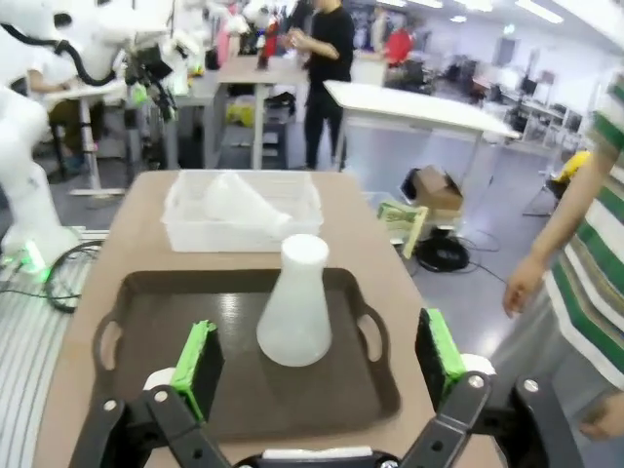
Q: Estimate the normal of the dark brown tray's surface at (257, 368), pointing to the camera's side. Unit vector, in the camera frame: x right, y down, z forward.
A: x=0.10, y=-0.81, z=-0.58
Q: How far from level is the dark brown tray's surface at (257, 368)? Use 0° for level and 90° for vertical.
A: 1°
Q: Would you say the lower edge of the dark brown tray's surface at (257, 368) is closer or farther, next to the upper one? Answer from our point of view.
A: closer
